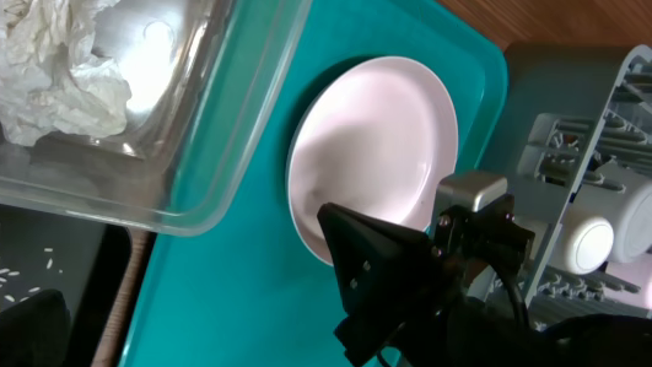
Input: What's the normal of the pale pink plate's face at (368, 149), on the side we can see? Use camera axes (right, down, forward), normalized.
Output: x=0.57, y=0.30, z=-0.76
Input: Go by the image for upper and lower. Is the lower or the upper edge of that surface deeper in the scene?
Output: Lower
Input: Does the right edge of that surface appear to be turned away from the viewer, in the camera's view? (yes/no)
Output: Yes
